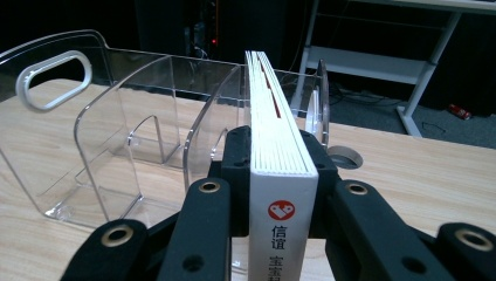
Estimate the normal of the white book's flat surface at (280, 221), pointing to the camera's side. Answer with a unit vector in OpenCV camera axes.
(0.04, 0.40, -0.92)
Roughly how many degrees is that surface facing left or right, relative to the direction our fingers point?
2° right
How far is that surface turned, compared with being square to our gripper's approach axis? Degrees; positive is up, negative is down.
-6
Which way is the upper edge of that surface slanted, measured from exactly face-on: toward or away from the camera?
toward the camera
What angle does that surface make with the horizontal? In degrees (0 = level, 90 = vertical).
76°
